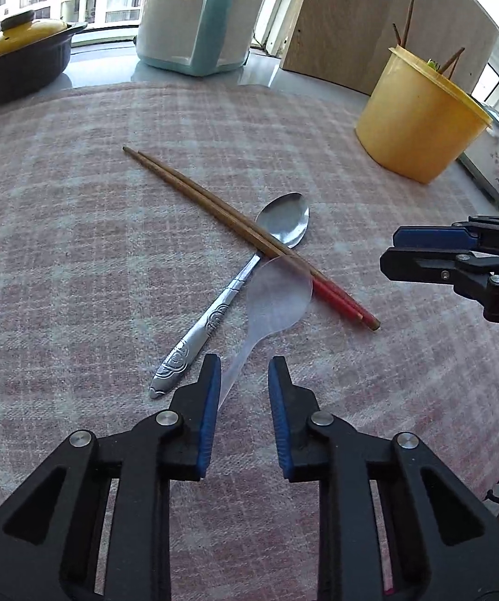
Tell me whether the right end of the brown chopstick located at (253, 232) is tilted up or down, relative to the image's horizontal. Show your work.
Ends: right (377, 329); left (123, 146)
Result: down
